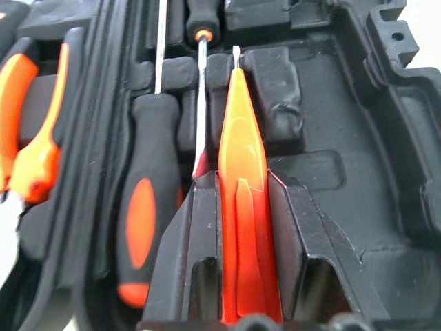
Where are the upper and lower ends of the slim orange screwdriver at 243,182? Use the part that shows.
235,48 and 251,323
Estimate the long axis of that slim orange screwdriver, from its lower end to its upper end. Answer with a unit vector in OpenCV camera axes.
[-0.01, -0.86, 0.50]
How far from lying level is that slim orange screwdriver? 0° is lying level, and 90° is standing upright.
5°
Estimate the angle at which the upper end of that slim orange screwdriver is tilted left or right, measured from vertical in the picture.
Left by 3°
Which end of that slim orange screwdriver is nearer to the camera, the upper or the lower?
Lower
